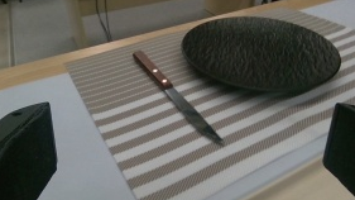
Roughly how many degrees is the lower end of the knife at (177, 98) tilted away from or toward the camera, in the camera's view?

43° toward

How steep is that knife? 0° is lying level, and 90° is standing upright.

4°

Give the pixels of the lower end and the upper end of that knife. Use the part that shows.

(219, 146) and (135, 51)

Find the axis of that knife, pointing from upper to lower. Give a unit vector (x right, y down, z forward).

[0.51, 0.57, -0.64]

